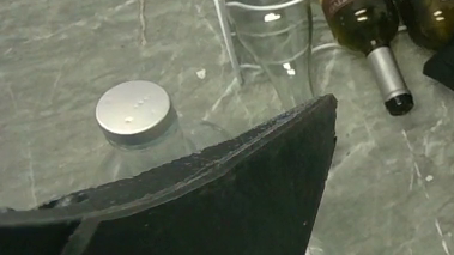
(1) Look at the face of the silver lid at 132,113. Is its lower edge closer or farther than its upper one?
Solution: closer
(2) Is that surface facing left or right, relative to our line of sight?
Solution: left
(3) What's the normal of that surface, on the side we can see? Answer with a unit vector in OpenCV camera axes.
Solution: (-0.09, -0.41, -0.91)
